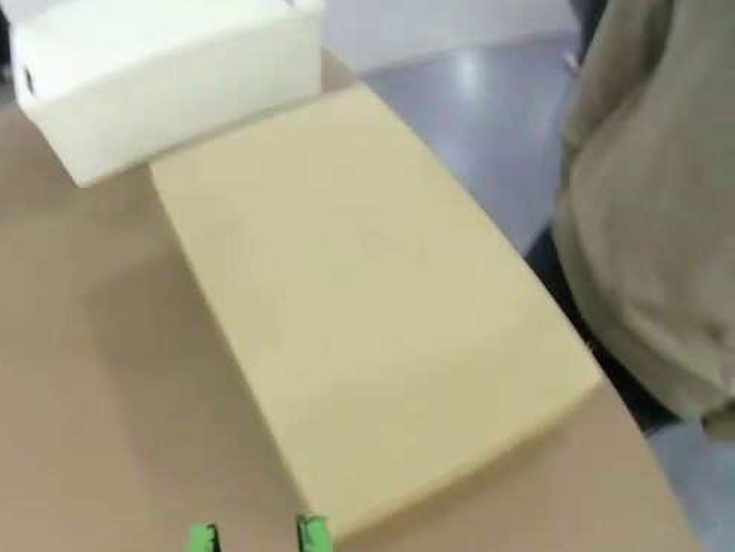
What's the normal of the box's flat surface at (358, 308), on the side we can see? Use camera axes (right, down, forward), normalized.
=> [0.05, -0.55, -0.83]
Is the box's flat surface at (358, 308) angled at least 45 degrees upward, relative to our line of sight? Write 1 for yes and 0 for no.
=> 0
